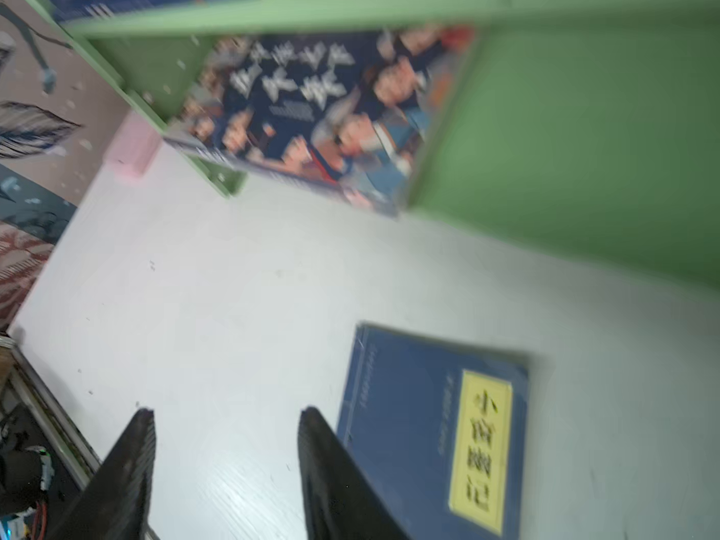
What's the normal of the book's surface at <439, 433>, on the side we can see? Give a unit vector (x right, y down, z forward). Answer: (-0.23, -0.30, -0.93)
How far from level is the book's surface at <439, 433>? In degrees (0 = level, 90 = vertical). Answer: 4 degrees.
